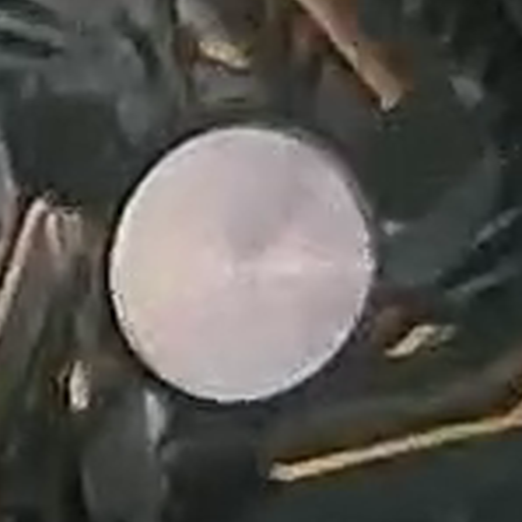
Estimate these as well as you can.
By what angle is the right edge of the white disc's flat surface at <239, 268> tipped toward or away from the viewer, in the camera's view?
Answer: Away from the viewer by 14 degrees.
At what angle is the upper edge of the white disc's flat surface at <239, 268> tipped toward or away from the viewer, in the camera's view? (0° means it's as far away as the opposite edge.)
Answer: Toward the viewer by 7 degrees.
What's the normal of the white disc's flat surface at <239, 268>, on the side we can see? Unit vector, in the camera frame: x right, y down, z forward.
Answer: (0.25, 0.12, -0.96)
